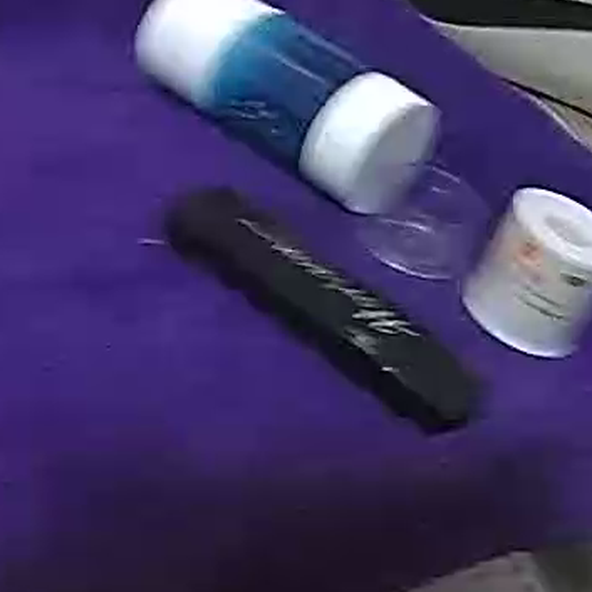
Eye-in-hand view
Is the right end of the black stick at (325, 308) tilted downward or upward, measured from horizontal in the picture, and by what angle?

38° downward

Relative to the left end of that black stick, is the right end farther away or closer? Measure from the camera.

closer

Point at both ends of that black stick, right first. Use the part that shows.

(468, 425) and (175, 199)

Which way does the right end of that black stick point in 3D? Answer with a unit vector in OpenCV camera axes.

[0.75, 0.58, -0.33]

